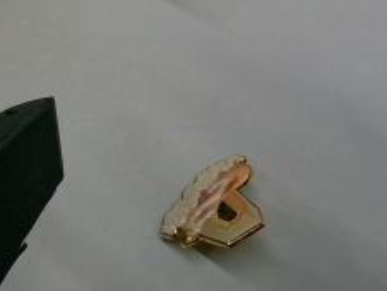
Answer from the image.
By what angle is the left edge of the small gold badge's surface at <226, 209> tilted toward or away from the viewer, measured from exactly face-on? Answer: 17 degrees away from the viewer
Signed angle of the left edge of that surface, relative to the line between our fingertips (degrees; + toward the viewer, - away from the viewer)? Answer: -18
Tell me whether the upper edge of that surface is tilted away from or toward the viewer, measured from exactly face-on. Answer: away from the viewer
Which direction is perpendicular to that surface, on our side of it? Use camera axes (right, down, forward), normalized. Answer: x=-0.31, y=-0.66, z=-0.68
